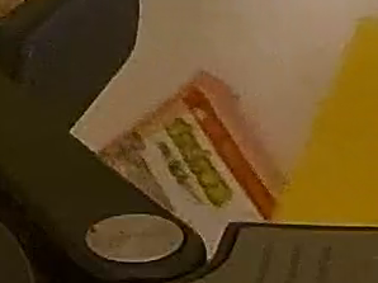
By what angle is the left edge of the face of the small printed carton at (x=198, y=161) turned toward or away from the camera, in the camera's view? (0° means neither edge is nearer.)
away from the camera by 22°
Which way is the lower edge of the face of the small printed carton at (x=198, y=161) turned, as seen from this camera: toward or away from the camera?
toward the camera
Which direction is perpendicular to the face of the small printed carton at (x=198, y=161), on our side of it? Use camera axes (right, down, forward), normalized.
[-0.37, -0.25, -0.89]
